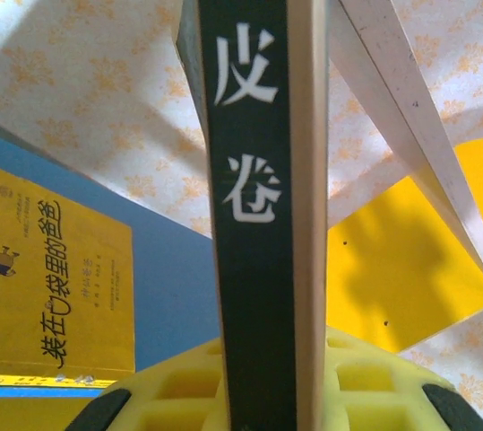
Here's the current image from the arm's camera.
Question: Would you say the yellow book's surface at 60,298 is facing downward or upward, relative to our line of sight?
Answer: Up.

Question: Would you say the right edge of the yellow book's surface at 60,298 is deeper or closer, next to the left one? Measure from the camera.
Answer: Deeper.

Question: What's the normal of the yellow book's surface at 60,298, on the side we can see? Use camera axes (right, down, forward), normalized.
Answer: x=0.75, y=-0.53, z=-0.40

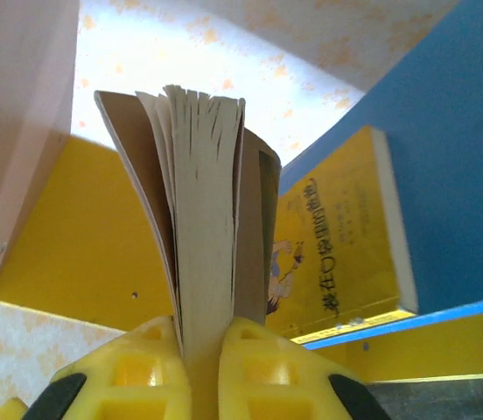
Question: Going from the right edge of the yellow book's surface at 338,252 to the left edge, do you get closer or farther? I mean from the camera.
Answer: Farther.

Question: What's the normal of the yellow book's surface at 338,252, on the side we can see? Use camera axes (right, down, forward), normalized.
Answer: x=-0.89, y=-0.29, z=-0.35

